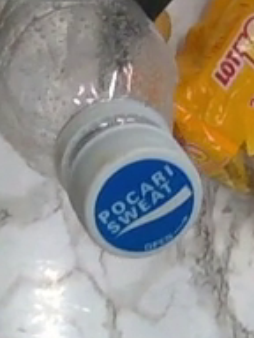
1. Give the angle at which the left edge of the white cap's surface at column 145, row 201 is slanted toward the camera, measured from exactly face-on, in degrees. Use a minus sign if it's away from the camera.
16
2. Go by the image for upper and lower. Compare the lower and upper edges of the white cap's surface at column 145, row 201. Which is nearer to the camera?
upper
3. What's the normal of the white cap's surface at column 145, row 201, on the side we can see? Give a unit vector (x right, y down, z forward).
(0.22, 0.44, -0.87)
